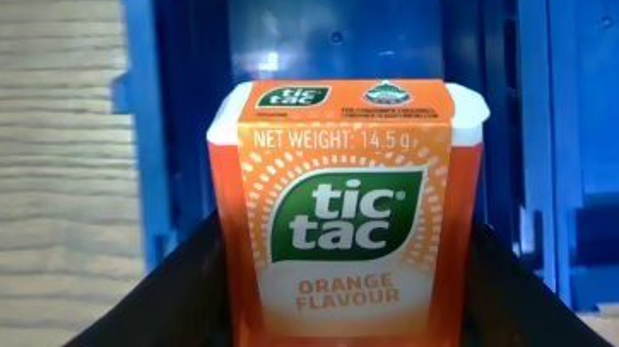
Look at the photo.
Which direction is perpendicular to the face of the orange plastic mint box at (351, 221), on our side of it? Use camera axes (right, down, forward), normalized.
(-0.08, 0.47, -0.88)

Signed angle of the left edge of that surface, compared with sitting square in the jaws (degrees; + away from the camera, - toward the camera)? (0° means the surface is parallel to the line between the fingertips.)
-1

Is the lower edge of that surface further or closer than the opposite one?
further

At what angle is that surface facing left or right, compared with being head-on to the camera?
1 degree left

